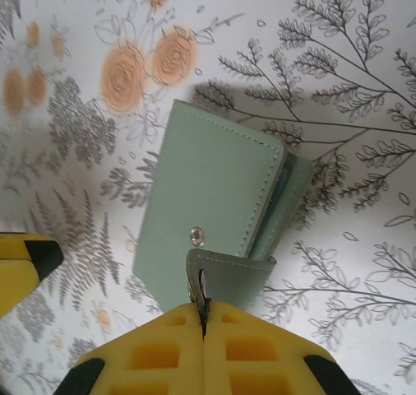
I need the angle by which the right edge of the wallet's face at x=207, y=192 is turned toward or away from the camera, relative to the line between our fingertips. Toward by 45 deg.
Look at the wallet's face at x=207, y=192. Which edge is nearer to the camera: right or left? Right.
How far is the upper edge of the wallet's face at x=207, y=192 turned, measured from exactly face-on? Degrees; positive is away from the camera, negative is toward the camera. -2
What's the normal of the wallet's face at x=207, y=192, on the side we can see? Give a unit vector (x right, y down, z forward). [-0.69, 0.03, -0.72]
